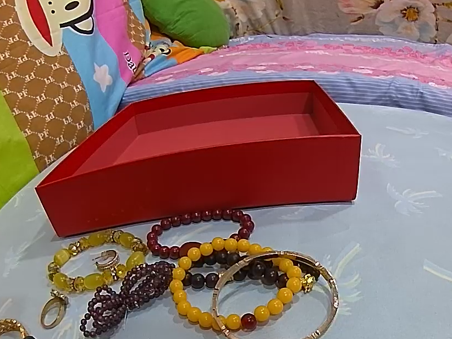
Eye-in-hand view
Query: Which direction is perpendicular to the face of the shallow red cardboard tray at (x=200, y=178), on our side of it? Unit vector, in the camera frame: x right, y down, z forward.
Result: [-0.08, 0.45, -0.89]
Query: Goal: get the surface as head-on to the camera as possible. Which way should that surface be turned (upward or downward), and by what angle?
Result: Turn it 29 degrees up.
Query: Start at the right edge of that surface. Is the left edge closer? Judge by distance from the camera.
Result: No.
